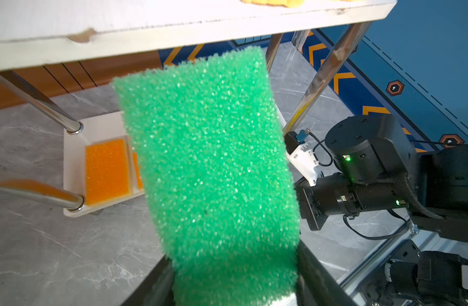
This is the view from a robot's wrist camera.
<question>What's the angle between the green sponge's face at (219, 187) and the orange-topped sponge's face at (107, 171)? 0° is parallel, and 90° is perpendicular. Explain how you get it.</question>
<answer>Normal (right, down, forward): (0.12, -0.01, -0.99)
Other normal: (0.14, -0.43, -0.89)
Result: 25 degrees.</answer>
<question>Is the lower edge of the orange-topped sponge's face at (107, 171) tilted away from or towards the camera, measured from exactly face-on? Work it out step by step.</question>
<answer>Normal (right, down, forward): (0.14, -0.43, -0.89)
Result: Towards the camera.</answer>
